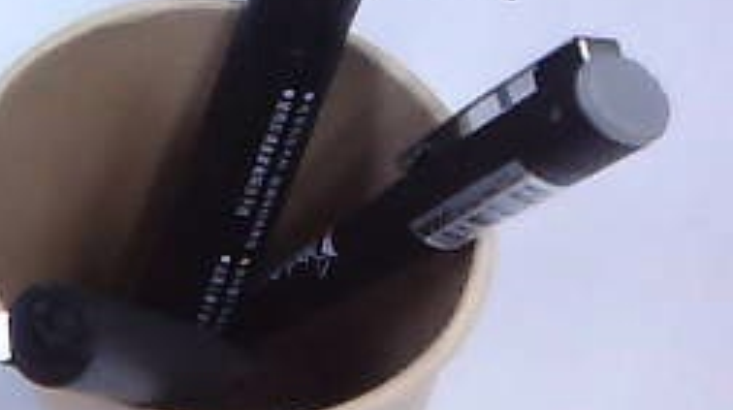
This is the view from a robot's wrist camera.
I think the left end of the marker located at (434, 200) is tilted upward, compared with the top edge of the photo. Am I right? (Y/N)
N
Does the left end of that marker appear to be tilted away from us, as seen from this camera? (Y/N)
Y
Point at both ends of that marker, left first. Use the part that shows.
(239, 330) and (639, 63)
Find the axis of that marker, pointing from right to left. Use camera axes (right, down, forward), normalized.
x=-0.46, y=0.35, z=0.82
